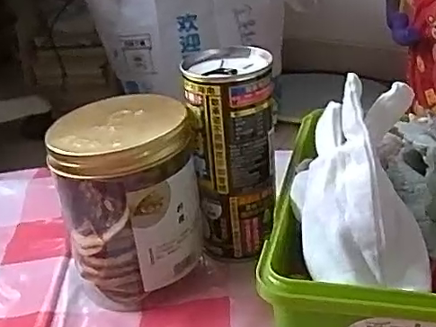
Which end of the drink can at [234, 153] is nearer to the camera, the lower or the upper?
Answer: upper
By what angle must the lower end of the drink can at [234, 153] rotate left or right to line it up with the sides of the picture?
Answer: turn it 4° left
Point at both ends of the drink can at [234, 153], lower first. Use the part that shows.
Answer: [242, 259] and [227, 47]
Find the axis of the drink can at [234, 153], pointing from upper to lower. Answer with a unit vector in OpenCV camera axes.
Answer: (0.08, 0.89, 0.46)
